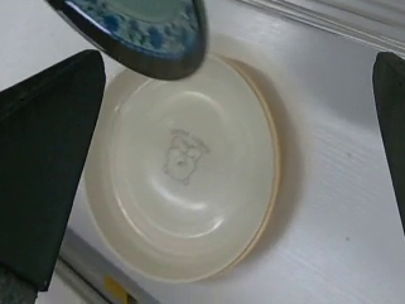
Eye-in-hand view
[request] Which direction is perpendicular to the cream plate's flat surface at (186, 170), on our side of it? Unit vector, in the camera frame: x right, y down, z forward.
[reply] x=-0.49, y=0.01, z=-0.87
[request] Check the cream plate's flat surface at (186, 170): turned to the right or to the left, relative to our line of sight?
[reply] Left
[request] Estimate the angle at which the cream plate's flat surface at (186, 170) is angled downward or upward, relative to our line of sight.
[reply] 2° down
